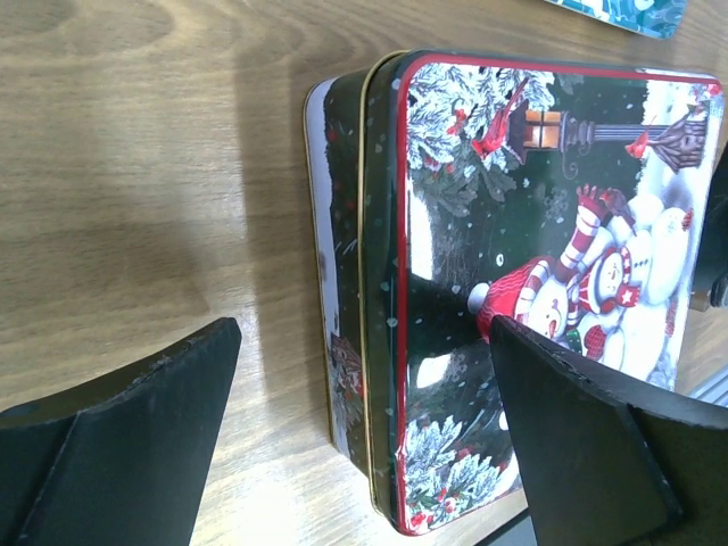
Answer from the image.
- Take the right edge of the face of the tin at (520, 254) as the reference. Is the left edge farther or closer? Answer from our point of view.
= Closer.
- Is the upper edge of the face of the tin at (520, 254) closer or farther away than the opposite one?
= Closer.
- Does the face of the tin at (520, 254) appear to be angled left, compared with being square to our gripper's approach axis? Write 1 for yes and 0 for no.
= 0
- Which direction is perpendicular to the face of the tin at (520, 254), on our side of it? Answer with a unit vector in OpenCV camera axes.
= [0.42, 0.26, -0.87]
